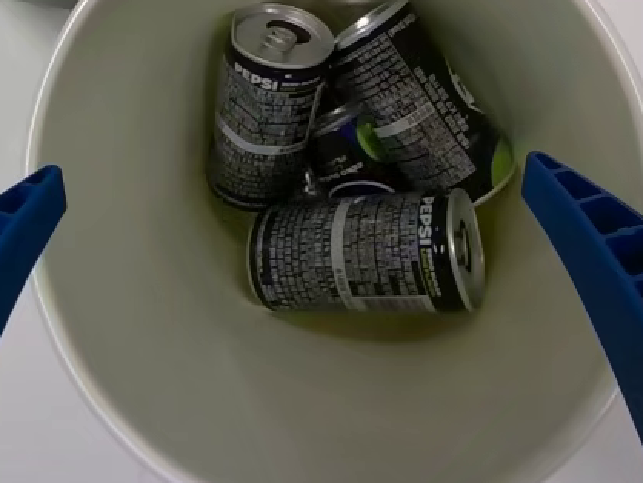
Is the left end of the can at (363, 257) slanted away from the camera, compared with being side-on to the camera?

Yep.

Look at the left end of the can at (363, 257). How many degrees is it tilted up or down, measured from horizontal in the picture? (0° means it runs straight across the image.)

0 deg.

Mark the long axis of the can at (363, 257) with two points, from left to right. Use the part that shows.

(248, 256) and (483, 257)

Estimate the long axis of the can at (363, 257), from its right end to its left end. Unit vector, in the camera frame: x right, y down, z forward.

x=-0.89, y=0.01, z=0.45

